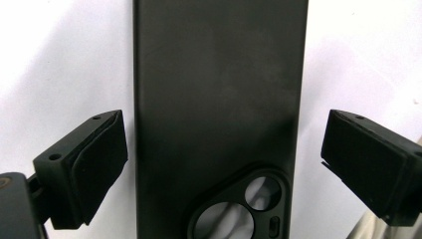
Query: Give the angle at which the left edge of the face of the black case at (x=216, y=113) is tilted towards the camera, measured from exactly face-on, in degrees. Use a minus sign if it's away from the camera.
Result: 10
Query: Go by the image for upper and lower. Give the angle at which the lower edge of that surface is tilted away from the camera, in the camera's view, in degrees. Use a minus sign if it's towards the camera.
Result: 5
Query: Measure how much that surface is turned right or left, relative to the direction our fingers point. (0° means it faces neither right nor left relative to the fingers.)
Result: Right by 9 degrees.
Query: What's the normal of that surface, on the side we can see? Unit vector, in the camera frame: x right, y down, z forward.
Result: x=0.15, y=0.12, z=-0.98
